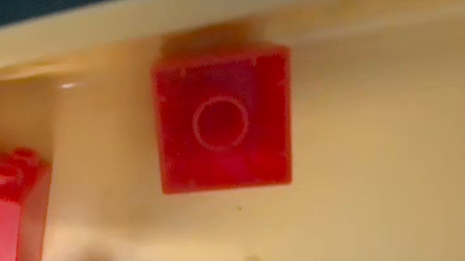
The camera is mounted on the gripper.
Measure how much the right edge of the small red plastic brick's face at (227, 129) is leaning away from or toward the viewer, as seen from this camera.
Away from the viewer by 11°
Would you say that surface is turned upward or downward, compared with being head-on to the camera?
Downward
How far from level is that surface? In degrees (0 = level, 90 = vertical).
2°
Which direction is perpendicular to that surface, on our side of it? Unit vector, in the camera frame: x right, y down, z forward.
[0.19, 0.23, -0.96]
